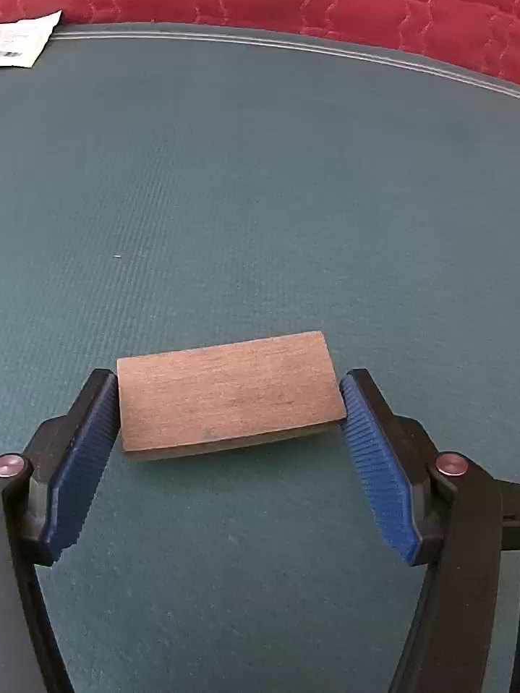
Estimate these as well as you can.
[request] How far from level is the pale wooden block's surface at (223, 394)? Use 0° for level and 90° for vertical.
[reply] 5 deg
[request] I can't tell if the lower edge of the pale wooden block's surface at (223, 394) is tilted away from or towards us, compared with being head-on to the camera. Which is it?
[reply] towards
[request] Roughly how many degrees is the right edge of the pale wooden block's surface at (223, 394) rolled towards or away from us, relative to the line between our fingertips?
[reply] 1 deg away
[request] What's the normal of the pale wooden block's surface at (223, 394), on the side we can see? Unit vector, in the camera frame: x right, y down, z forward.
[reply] [0.08, -0.47, -0.88]
